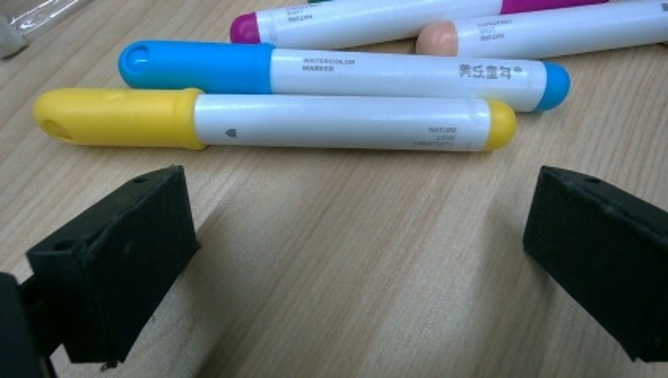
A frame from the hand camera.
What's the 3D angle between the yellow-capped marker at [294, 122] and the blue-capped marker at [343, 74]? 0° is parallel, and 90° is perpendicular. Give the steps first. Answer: Ends: right [515, 128]; left [35, 116]
Axis, left to right (right, down, forward): (1.00, 0.02, 0.02)
Other ends: right [570, 84]; left [119, 65]
Other axis, left to right: (1.00, 0.04, 0.01)
Result: 1 deg
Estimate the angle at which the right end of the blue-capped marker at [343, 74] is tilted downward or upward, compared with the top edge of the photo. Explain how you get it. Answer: Ends: right [570, 84]; left [119, 65]
Result: Down by 2 deg
